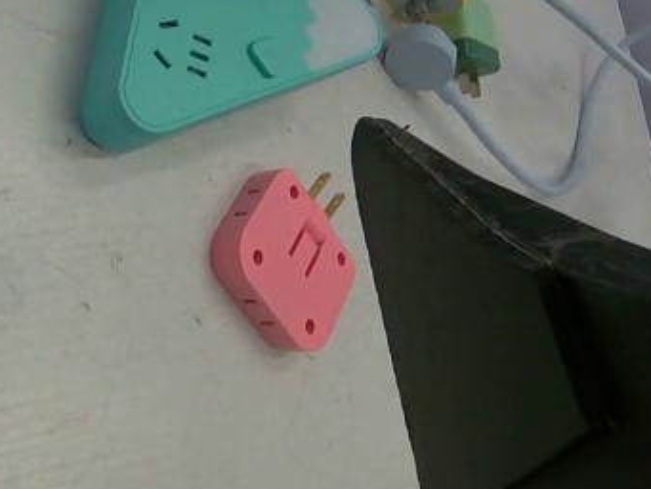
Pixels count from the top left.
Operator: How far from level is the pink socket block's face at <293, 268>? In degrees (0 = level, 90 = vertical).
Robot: 1°
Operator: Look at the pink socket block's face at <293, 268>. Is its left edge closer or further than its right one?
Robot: closer
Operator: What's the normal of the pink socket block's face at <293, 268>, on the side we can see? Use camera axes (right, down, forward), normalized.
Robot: (0.79, -0.07, -0.61)
